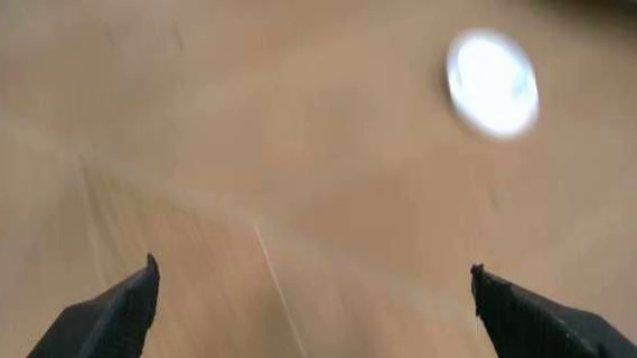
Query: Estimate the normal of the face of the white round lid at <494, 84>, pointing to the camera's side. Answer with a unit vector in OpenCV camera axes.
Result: (0.10, -0.53, -0.84)
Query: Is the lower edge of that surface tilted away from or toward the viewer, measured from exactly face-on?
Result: toward
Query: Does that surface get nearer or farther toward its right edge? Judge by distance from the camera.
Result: farther
